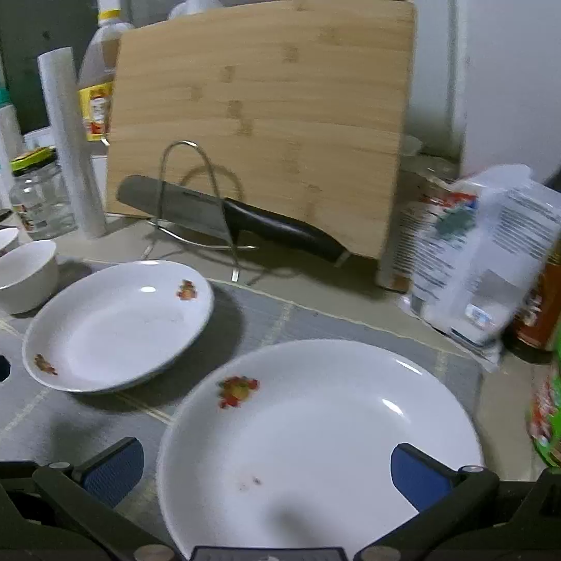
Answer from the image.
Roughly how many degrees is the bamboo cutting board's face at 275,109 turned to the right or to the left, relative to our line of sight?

27 degrees to the left

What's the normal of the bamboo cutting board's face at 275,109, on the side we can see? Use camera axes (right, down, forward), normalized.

x=-0.43, y=0.21, z=-0.88

